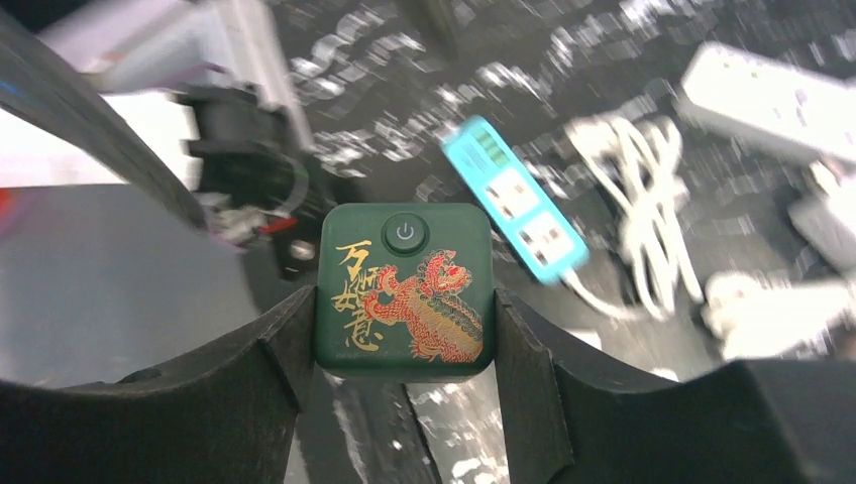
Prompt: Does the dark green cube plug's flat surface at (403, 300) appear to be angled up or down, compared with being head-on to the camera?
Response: Up

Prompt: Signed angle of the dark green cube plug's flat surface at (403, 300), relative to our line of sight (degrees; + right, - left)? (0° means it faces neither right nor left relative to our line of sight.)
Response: -4

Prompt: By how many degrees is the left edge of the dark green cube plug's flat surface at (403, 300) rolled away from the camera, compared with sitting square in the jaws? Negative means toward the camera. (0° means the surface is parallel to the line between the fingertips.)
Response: 1

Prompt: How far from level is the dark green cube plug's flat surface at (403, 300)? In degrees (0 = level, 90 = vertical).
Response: 17°

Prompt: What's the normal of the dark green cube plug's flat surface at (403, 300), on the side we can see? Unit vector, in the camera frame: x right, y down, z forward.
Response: [-0.01, -0.33, -0.95]

